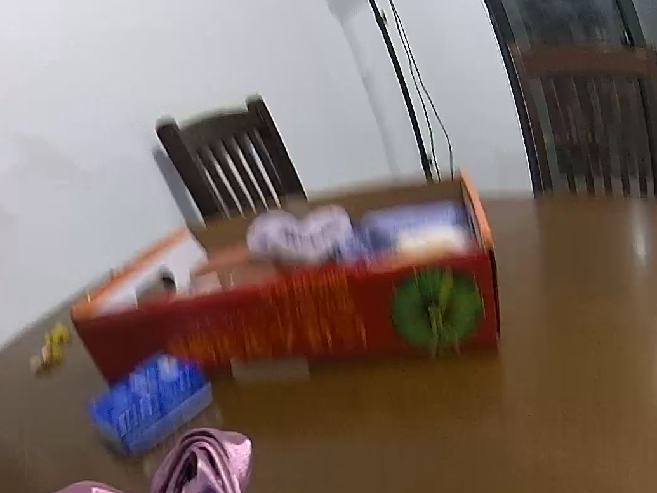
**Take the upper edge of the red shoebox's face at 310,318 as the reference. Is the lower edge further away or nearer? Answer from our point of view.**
Further away.

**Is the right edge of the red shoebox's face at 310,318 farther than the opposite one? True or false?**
False.

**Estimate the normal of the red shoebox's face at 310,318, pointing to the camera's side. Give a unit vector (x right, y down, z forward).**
x=-0.18, y=0.38, z=-0.91

